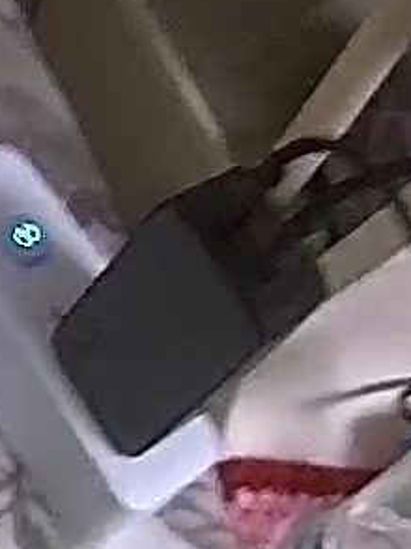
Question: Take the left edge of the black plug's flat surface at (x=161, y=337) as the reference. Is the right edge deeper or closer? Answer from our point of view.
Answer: closer

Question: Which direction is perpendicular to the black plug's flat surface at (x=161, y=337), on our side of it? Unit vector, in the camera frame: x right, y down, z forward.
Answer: x=-0.55, y=0.30, z=-0.78

